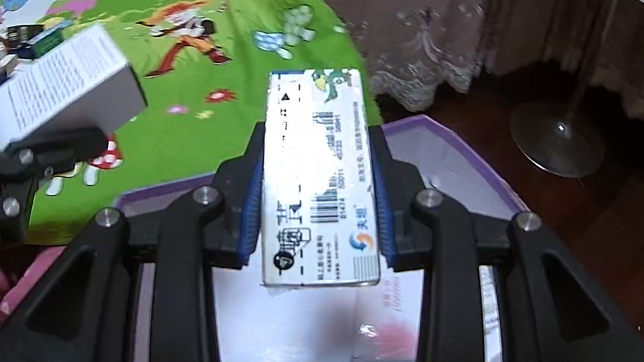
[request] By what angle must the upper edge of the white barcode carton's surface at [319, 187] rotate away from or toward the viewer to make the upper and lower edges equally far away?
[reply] Turn it 17 degrees toward the viewer
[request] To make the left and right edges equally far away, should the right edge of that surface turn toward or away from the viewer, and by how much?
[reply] Turn it 2 degrees toward the viewer
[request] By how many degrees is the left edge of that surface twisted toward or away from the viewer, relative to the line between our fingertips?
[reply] 2 degrees toward the viewer
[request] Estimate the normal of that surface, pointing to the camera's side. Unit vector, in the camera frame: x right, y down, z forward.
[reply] [0.04, -0.32, -0.95]
